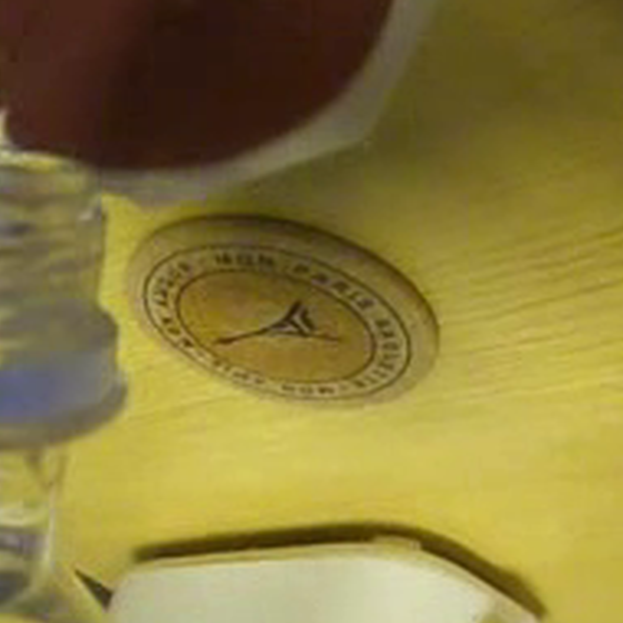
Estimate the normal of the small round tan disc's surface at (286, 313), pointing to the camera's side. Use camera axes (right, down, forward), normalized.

(-0.25, 0.78, -0.58)

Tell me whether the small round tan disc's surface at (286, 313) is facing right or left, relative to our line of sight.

left

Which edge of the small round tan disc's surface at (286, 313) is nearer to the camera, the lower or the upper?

upper

